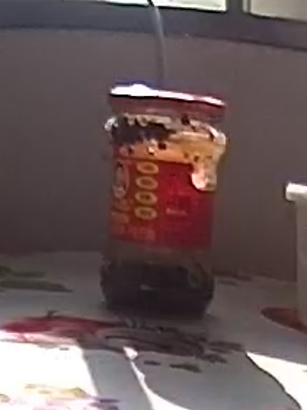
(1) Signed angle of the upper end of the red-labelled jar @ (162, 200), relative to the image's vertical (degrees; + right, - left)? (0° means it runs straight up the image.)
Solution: 3
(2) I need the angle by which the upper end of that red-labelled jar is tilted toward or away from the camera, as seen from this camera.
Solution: 5 deg toward
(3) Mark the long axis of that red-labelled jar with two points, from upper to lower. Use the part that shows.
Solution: (167, 86) and (155, 315)
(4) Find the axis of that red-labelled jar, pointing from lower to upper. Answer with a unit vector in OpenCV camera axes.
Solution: x=0.08, y=-0.99, z=-0.09
